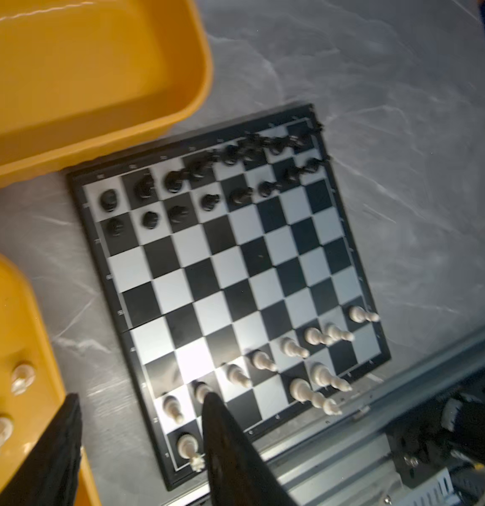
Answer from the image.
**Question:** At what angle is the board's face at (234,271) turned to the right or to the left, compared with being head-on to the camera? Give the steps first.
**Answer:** Normal (right, down, forward): [0.53, -0.05, -0.85]
Result: 30° to the right

